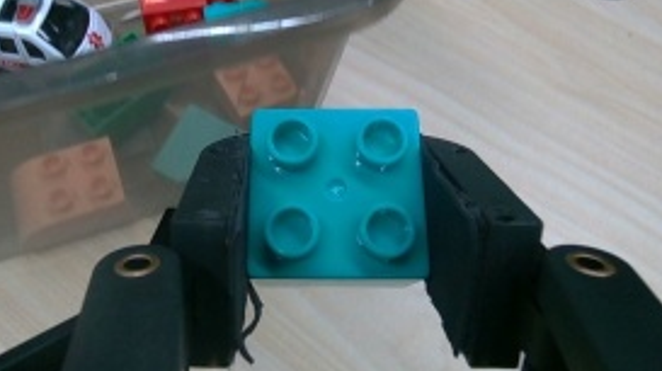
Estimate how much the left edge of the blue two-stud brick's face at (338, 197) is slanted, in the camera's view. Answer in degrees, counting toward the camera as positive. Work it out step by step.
Normal (right, down, forward): x=0.04, y=-0.30, z=-0.95
Result: 3
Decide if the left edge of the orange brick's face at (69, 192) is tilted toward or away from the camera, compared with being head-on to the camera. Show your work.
Normal (right, down, forward): x=0.37, y=0.89, z=-0.27
Result: toward
